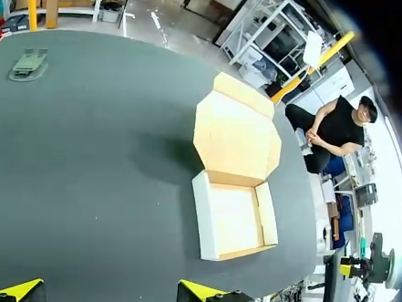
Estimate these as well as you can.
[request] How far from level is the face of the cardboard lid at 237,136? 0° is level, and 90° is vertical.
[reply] 35°.
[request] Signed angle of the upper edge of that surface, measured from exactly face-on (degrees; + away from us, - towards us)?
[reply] -6
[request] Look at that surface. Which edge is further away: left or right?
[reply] Right.
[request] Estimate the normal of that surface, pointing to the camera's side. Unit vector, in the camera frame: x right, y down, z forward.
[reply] [0.59, 0.13, -0.80]
